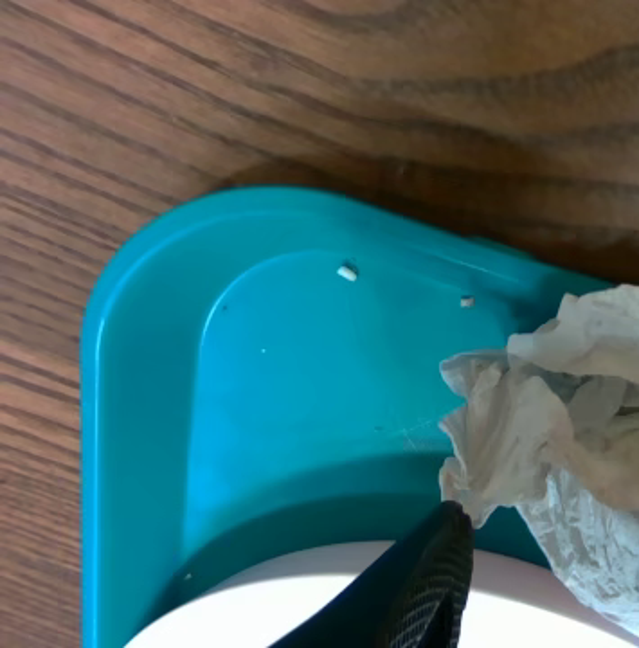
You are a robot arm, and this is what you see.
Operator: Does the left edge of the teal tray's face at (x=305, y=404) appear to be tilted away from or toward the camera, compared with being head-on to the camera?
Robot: Away from the camera.
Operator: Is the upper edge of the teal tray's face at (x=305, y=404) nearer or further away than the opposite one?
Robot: Nearer.
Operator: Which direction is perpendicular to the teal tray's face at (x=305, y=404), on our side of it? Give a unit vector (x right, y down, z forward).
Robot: (-0.42, 0.38, -0.82)
